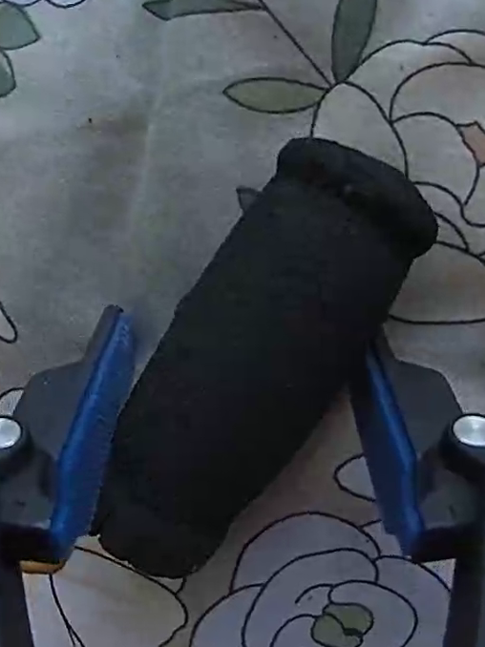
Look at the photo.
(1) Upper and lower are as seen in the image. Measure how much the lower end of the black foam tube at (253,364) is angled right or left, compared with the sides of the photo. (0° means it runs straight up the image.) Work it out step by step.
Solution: Ends: lower (121,561); upper (375,157)
Result: Left by 32 deg
